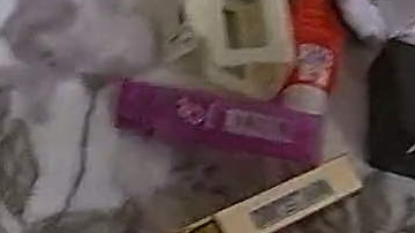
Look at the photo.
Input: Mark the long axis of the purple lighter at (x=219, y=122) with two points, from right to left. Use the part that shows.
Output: (x=322, y=142) and (x=114, y=102)
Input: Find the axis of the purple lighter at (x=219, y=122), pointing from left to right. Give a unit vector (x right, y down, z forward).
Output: (0.98, 0.18, -0.01)
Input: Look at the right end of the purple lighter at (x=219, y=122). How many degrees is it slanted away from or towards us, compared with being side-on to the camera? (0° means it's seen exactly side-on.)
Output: 1° away
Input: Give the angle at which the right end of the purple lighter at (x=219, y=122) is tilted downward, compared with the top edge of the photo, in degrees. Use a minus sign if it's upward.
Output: 11
